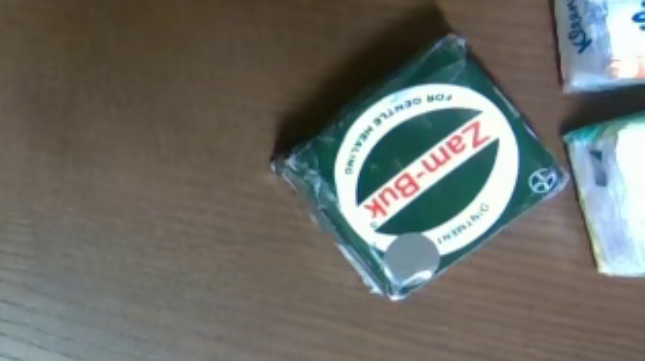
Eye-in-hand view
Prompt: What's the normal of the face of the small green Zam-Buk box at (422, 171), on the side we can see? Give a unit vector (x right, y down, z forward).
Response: (0.29, 0.00, -0.96)

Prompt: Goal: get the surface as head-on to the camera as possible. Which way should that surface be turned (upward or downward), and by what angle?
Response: 0°

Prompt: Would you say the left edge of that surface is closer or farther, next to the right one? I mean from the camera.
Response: Closer

